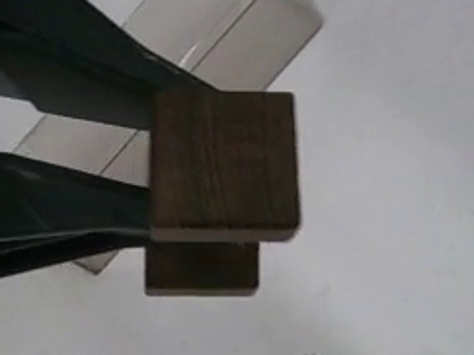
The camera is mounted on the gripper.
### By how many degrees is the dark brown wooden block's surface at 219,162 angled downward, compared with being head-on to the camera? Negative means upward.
-21

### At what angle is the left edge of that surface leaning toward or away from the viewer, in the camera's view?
Toward by 3 degrees.

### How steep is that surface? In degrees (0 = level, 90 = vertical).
33 degrees.

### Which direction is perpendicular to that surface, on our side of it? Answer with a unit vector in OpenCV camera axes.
(0.08, -0.34, -0.94)

